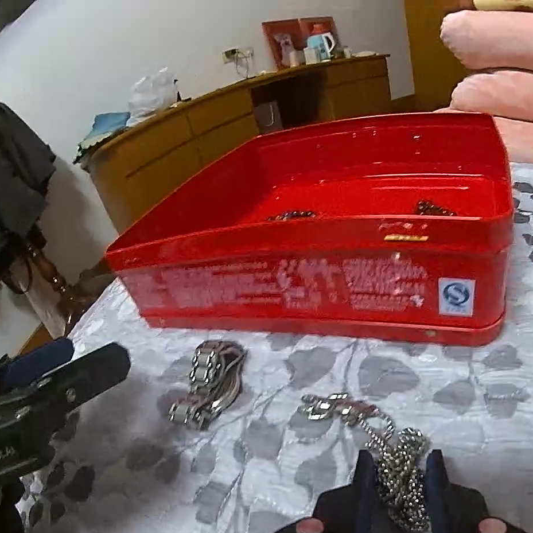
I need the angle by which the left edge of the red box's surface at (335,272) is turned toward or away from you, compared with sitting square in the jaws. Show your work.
Normal (right, down, forward): x=-0.43, y=0.58, z=-0.69
Line between the fingertips: x=0.93, y=-0.05, z=-0.36
Result: away by 11°
